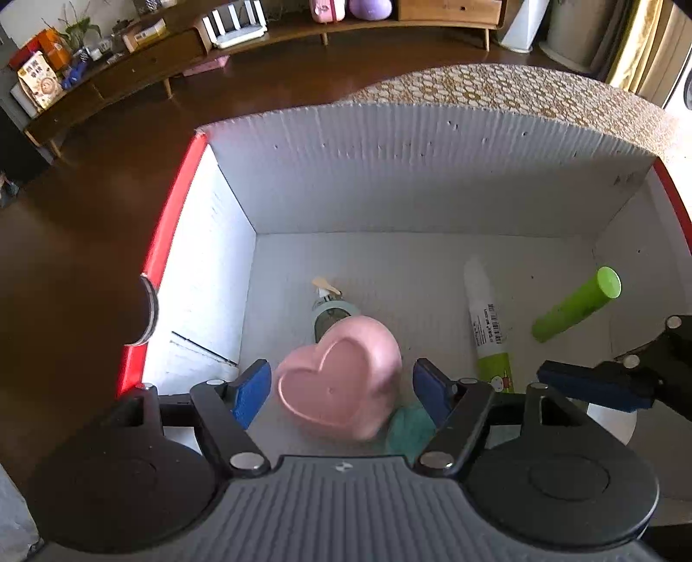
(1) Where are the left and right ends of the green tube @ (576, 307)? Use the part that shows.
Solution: (533, 336) and (618, 276)
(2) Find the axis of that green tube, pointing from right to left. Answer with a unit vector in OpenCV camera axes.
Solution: [0.08, 0.42, 0.90]
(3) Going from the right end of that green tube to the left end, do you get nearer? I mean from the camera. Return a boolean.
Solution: False
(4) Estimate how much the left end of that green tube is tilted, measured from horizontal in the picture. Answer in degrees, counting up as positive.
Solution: -36
